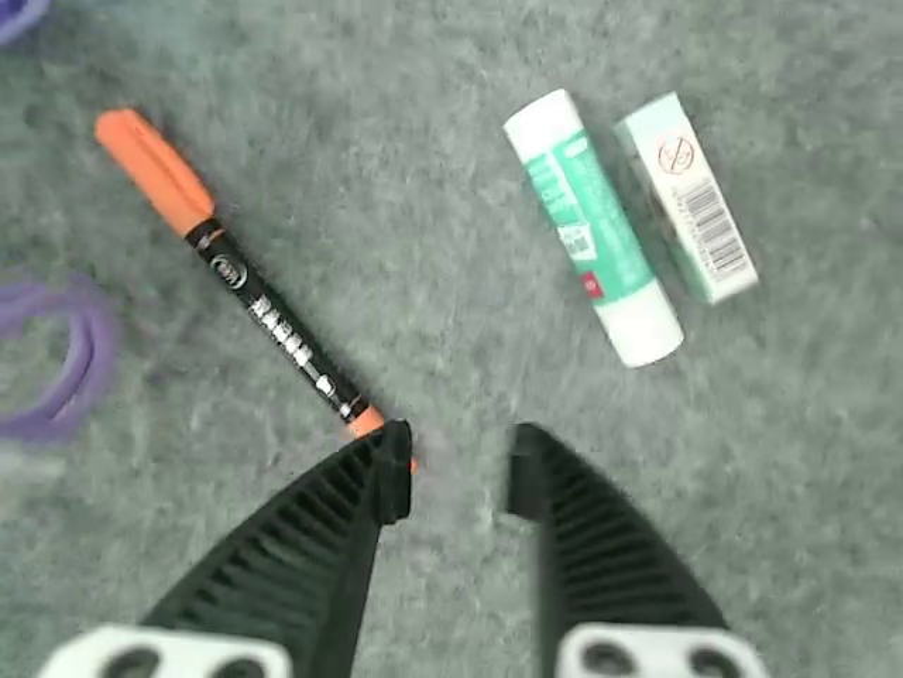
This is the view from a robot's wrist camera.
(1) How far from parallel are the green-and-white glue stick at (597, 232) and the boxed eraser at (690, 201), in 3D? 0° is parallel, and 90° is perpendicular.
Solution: 1 deg
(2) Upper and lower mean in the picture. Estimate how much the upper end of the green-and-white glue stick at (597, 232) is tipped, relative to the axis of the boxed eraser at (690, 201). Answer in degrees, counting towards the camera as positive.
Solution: -1
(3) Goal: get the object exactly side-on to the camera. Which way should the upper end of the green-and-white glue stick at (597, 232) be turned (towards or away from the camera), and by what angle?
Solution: turn it 5 deg away from the camera
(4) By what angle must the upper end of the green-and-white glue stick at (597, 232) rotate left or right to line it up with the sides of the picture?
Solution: turn it 26 deg right
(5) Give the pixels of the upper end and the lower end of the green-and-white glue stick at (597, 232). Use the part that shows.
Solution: (532, 102) and (660, 359)
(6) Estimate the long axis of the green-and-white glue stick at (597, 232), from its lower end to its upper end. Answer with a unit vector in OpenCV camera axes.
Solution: x=-0.48, y=-0.87, z=-0.13
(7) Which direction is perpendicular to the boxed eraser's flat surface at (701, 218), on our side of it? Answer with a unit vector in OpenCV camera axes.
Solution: x=0.00, y=0.17, z=-0.98
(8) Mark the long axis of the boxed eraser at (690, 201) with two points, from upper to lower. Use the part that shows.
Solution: (645, 104) and (735, 295)
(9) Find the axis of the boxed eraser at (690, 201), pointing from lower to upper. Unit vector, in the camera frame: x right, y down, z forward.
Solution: x=-0.48, y=-0.87, z=-0.14
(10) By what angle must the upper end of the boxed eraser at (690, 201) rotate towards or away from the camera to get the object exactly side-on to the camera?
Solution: turn it 7 deg away from the camera
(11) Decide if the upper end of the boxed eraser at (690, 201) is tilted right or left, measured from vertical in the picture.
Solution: left
